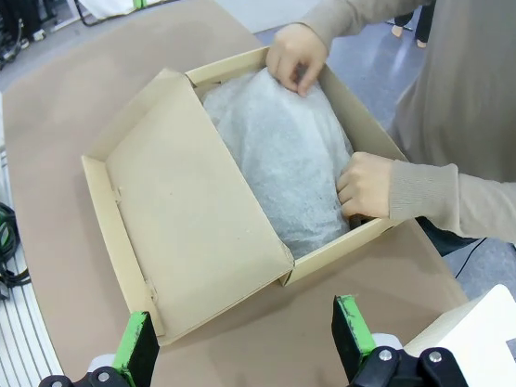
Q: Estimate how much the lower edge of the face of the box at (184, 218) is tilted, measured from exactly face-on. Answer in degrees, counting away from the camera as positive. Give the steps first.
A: Normal (right, down, forward): [-0.51, -0.11, -0.85]
Result: -4
